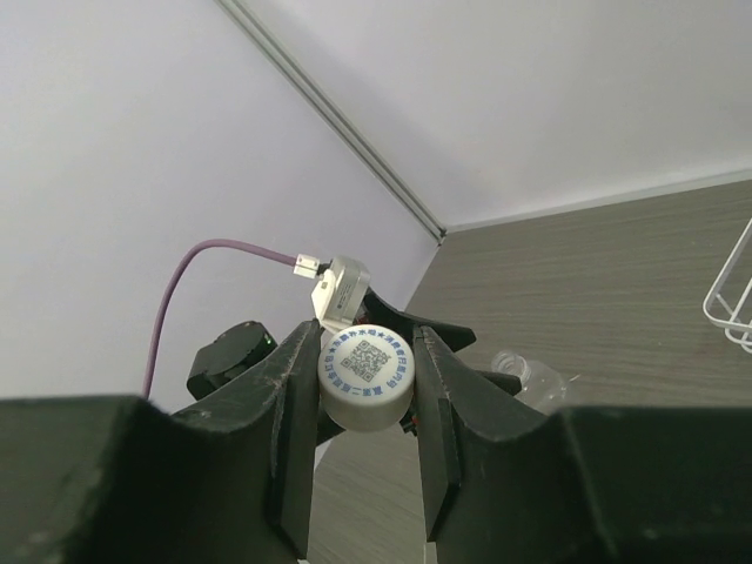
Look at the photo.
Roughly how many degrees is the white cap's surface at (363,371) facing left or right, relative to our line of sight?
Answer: Right by 1°.
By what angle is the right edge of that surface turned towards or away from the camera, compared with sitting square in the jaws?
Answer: Away by 2°.
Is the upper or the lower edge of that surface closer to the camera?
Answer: Lower.
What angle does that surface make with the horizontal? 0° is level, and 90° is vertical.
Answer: 44°.
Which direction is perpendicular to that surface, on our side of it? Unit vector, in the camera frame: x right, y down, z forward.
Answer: x=0.04, y=-0.71, z=-0.70
